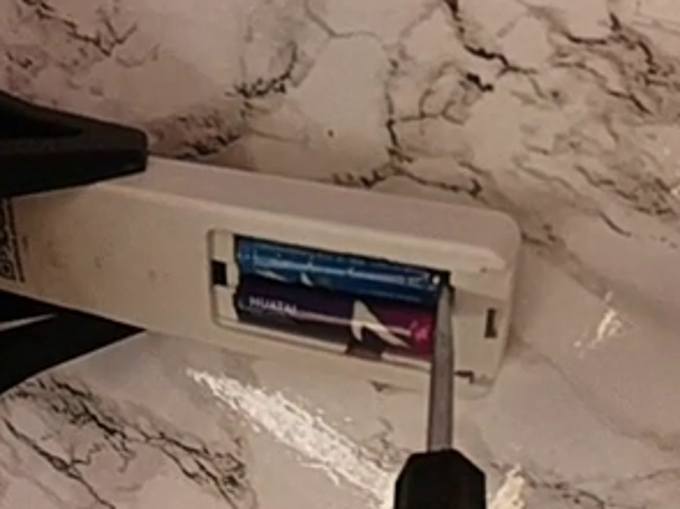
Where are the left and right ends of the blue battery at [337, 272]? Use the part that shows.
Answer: [234, 253] and [441, 289]
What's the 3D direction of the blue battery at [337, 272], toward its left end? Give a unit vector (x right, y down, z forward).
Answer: x=-0.97, y=-0.16, z=0.20
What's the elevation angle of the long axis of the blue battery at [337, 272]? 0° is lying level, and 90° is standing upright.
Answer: 11 degrees
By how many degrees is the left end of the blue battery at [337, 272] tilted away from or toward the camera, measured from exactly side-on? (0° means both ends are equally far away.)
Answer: 12 degrees away
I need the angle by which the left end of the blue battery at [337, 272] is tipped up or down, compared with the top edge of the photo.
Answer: 10 degrees up
